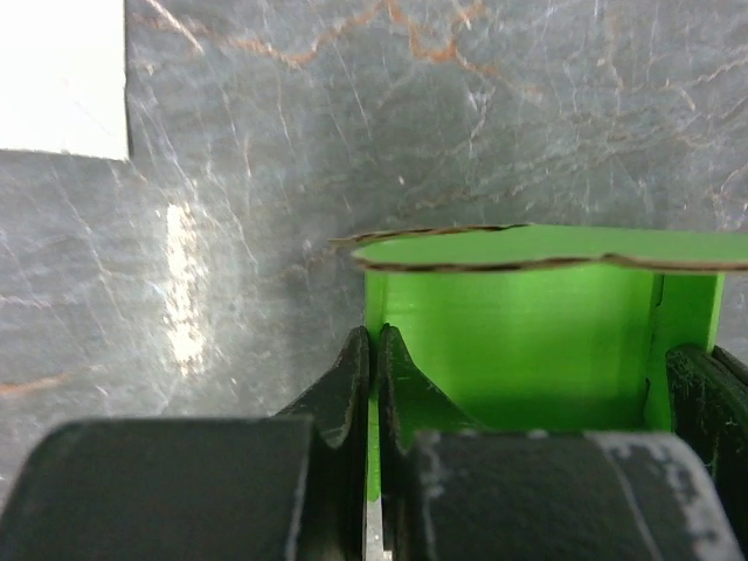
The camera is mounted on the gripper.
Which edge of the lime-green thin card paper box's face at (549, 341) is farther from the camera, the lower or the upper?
the lower edge
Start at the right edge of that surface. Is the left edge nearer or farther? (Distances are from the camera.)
nearer
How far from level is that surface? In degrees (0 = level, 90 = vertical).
2°
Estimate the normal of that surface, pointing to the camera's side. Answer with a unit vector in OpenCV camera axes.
[0.15, 0.14, -0.98]
